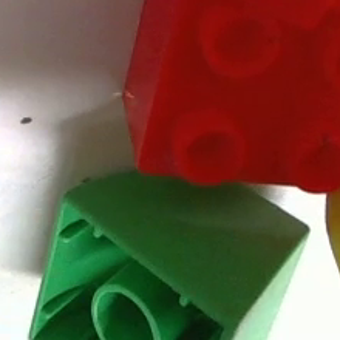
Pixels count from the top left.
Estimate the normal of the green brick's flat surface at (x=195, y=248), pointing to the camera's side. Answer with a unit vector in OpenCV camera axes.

x=0.24, y=-0.77, z=-0.59

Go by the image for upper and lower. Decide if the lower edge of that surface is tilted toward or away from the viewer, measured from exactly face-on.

Toward the viewer

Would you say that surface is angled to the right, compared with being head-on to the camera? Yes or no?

Yes

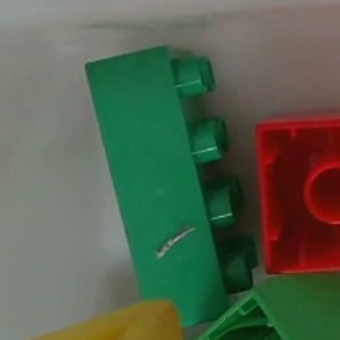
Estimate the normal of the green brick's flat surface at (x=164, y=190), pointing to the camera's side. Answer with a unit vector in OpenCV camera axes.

x=-0.15, y=0.14, z=-0.98

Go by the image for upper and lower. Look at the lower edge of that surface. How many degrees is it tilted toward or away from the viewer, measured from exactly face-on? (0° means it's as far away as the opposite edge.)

10° away from the viewer

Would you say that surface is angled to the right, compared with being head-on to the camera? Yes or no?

No

